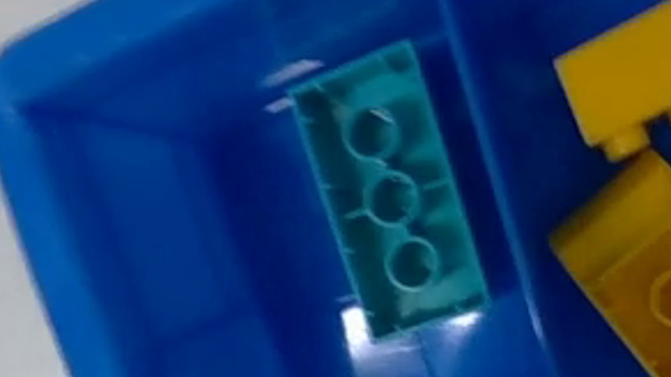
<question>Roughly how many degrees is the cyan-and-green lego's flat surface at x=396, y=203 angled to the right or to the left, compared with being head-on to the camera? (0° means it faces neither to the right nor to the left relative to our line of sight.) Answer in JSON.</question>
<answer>{"direction": "left", "degrees": 12}</answer>
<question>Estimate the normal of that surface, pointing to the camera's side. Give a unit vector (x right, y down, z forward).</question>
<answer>[-0.26, 0.05, -0.96]</answer>
